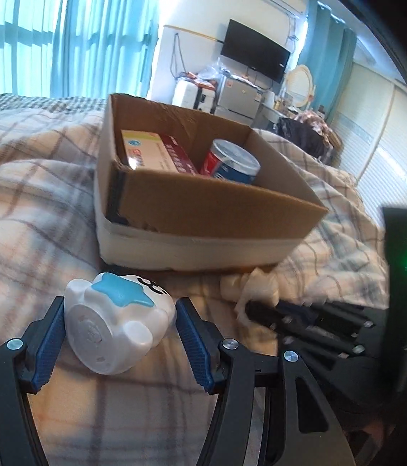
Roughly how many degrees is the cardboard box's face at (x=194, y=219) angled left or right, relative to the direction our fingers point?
Right by 7°
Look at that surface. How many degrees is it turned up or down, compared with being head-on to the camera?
Down by 44°
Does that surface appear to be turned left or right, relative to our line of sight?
Right
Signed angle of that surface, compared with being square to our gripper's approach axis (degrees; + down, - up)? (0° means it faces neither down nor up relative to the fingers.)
32
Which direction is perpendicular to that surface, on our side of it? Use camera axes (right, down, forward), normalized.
(0.34, 0.70, -0.63)
